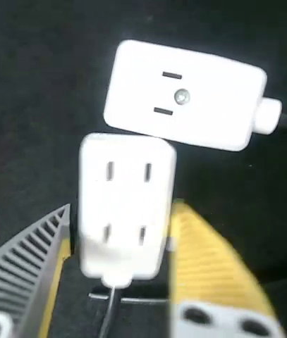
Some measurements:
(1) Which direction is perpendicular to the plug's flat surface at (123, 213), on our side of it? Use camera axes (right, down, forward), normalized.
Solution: (0.10, 0.23, -0.97)
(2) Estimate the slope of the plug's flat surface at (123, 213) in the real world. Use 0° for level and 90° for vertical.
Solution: 6 deg.
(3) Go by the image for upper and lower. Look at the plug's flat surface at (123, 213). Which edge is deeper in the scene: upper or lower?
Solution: Lower.
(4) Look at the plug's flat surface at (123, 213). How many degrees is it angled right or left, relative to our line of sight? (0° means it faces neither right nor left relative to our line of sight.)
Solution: 2 deg right.
